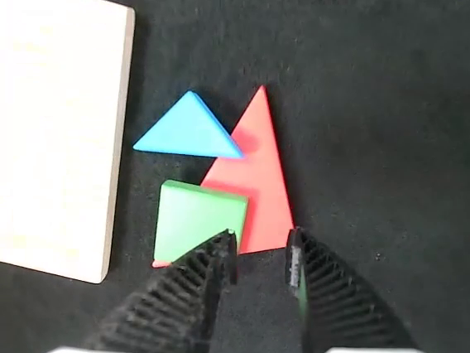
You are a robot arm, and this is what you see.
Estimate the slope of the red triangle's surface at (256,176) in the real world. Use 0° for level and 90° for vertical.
2 deg
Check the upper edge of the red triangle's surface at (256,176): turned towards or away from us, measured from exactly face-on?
towards
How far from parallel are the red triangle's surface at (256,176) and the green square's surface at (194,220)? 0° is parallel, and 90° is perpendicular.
1 deg
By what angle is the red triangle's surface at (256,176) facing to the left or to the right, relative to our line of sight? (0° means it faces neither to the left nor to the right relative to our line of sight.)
left by 5 deg
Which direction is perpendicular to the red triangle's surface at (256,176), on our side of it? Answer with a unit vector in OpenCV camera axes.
(-0.13, 0.28, -0.95)
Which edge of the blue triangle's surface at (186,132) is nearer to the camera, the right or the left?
right
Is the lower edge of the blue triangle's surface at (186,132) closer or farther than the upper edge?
farther
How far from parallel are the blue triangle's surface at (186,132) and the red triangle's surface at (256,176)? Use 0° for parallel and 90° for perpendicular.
4 deg
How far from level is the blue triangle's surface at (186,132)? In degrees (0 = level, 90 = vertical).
5 deg
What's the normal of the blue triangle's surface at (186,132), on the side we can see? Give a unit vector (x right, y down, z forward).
(-0.19, 0.30, -0.93)
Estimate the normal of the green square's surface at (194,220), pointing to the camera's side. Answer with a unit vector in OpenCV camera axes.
(-0.15, 0.27, -0.95)
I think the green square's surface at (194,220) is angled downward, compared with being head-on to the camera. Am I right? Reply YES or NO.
YES
